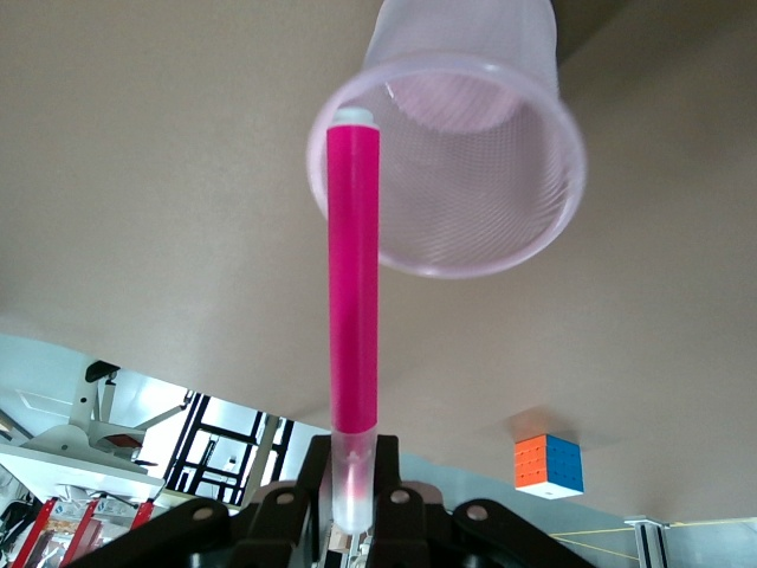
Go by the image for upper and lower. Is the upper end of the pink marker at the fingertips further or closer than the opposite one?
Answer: Closer.
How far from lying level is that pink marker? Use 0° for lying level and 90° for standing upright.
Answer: 35°.
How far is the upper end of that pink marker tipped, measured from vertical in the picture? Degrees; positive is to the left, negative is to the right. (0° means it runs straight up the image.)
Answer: 0
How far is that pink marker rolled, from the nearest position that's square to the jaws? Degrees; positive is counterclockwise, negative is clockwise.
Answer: -2
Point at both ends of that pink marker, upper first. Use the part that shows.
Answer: (353, 108) and (352, 534)
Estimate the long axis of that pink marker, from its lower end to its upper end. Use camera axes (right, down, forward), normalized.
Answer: (0.02, -0.95, -0.32)
